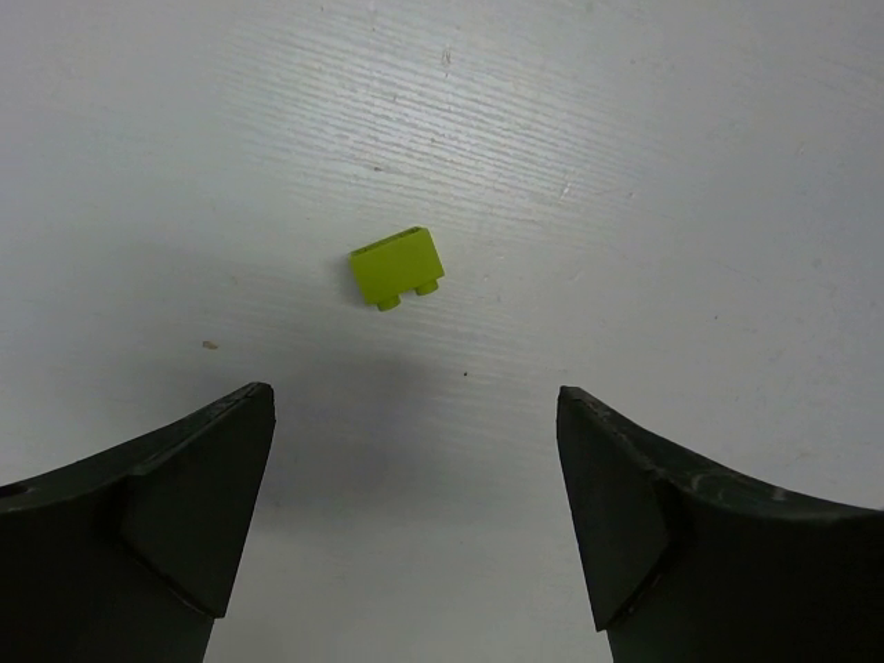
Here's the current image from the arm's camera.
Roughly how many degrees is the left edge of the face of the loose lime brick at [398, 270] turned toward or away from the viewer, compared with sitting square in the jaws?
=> Toward by 8 degrees.
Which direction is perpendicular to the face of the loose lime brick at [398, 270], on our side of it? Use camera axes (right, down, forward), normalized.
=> (0.14, 0.18, -0.97)
